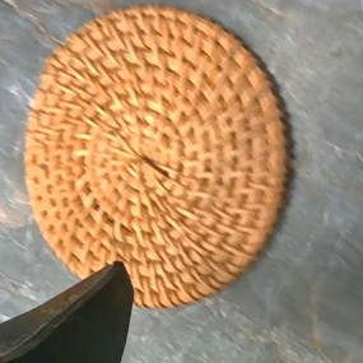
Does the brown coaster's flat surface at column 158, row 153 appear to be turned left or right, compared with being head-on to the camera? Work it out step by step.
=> Normal (right, down, forward): x=-0.45, y=0.04, z=-0.89
Result: Left.
